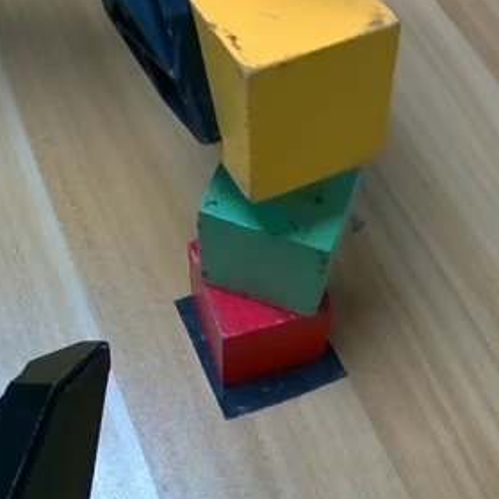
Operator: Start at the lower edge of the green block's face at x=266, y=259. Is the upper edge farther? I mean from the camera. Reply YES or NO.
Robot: NO
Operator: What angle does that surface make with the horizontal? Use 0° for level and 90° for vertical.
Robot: 90°.
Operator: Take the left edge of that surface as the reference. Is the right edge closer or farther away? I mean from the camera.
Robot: Closer.
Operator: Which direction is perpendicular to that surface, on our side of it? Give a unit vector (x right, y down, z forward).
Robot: (-0.33, 0.78, -0.53)
